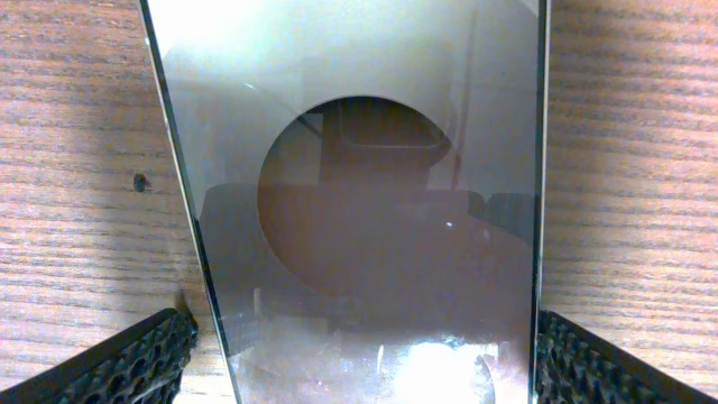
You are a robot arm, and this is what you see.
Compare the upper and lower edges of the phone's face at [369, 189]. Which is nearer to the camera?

The upper edge.

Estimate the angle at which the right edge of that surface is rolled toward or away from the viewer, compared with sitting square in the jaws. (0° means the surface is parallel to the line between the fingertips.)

0 degrees.

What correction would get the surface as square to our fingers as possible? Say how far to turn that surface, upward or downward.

Turn it downward by 12 degrees.

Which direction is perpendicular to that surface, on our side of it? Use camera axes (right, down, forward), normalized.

[0.00, 0.25, -0.97]

